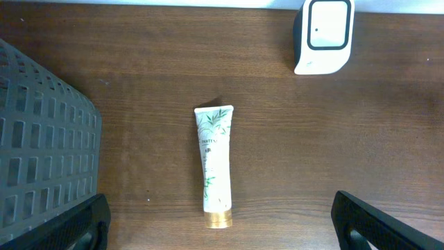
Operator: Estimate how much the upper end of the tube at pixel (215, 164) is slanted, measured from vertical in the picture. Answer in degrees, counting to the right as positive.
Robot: -2
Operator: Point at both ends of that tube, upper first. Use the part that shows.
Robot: (213, 106) and (217, 228)
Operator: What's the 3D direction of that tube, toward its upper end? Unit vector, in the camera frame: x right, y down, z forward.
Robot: x=-0.05, y=-0.98, z=0.20
